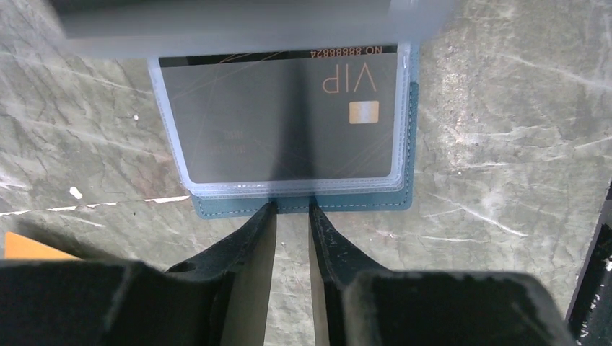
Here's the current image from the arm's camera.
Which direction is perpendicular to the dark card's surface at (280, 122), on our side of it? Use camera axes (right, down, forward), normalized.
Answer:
(-0.05, 0.46, -0.89)
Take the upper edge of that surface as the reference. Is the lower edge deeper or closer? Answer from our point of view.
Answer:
deeper
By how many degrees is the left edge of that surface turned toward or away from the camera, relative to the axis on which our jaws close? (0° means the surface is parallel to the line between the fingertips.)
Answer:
3° away from the camera
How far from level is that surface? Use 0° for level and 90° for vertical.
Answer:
1°
